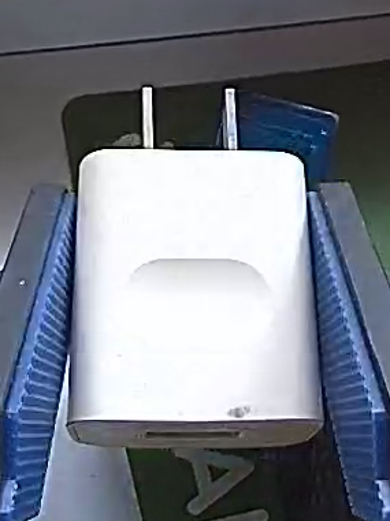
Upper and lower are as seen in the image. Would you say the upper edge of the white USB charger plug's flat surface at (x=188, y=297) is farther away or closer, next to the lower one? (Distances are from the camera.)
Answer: farther away
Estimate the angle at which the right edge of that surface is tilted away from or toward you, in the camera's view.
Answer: away by 1 deg
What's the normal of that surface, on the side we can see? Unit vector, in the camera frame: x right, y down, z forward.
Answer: x=0.03, y=-0.30, z=-0.95
